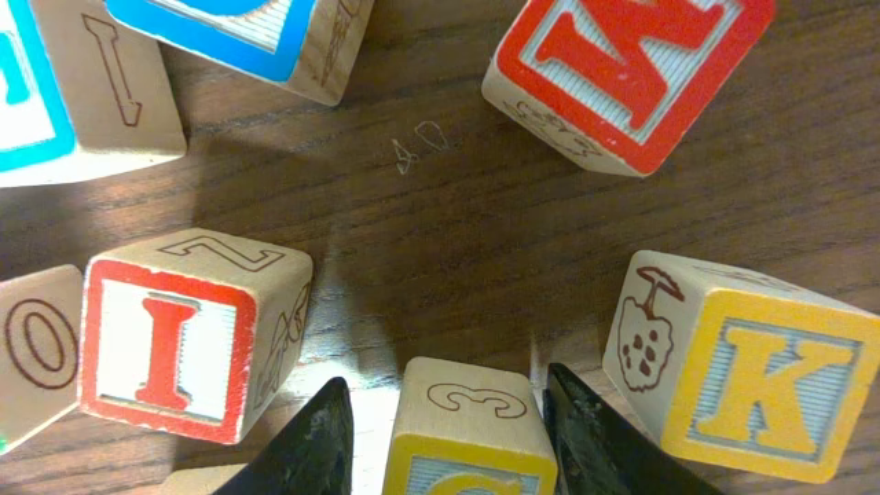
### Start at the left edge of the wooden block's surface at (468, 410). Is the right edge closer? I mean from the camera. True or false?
False.

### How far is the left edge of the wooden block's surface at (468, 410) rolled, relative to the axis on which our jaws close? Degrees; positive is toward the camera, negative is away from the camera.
8

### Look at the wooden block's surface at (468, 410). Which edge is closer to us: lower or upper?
The lower edge.

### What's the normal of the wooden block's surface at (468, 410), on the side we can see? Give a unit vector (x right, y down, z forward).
(0.15, -0.97, -0.20)

